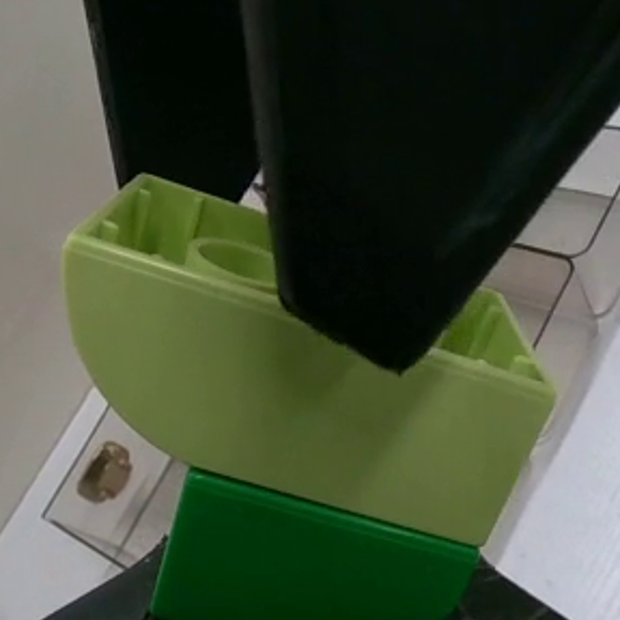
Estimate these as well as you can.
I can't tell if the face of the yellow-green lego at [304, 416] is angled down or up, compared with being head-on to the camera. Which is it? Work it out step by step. Normal (right, down, forward): x=-0.04, y=0.36, z=-0.93
Result: down
